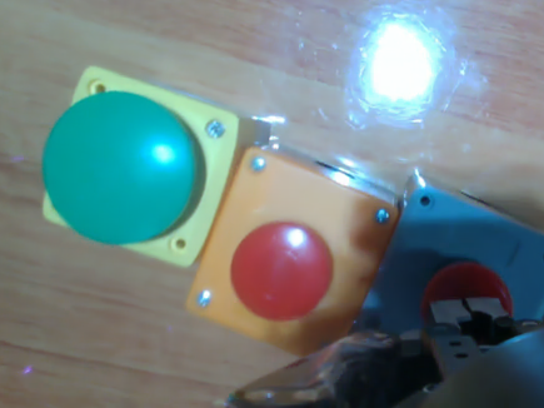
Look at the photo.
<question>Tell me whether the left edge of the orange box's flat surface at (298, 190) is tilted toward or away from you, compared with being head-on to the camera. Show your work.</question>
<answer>Normal (right, down, forward): (-0.22, 0.08, -0.97)
Result: Away</answer>
